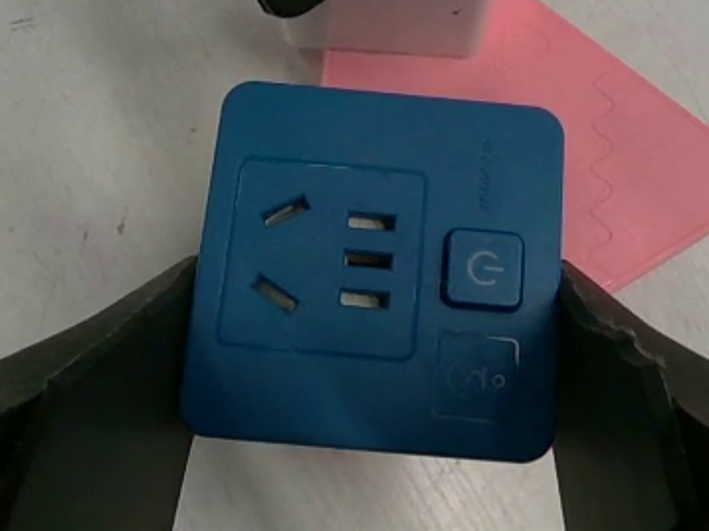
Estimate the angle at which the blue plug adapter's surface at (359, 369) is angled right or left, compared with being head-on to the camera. left by 2 degrees
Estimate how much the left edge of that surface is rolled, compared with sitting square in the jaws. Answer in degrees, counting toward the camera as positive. 2
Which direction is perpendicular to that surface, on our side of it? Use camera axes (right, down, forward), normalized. (-0.03, -0.19, -0.98)
